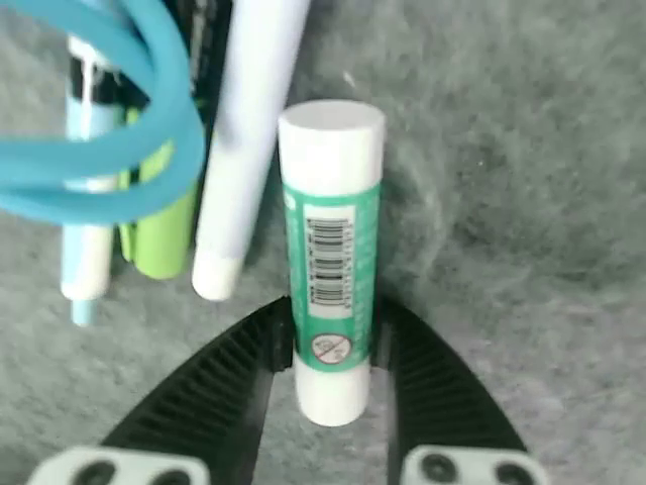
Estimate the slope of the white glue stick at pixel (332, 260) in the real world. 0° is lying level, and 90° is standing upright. 1 degree
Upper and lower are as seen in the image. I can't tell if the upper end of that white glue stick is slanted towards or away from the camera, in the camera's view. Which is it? towards
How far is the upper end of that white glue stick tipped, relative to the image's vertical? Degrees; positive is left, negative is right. 0
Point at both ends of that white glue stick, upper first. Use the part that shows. (332, 100) and (331, 425)
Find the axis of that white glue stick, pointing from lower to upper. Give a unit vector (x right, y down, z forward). [-0.01, -0.85, -0.52]
